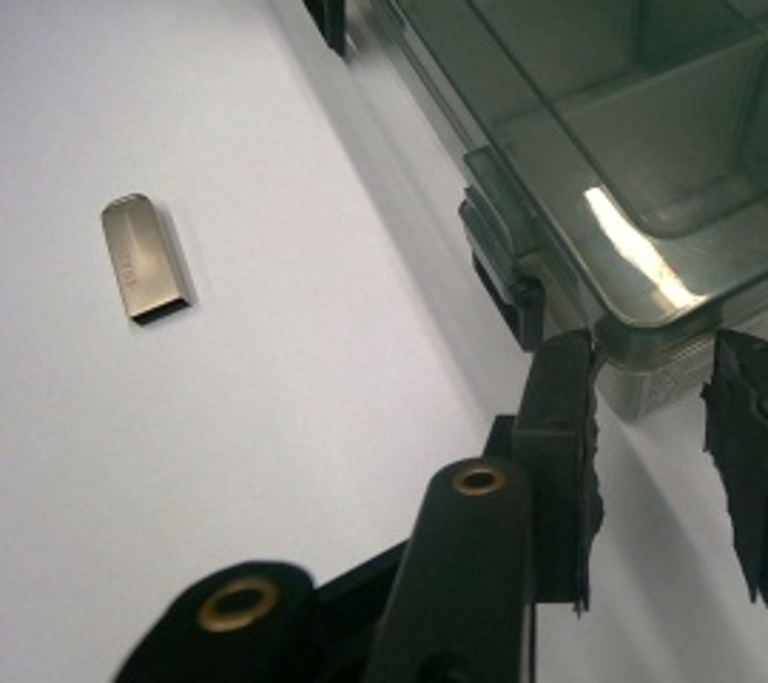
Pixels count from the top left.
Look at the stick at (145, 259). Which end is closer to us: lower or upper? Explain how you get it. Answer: Ends: lower (164, 320); upper (126, 195)
Axis, upper to lower (right, down, forward): [0.35, 0.77, -0.53]
Result: lower
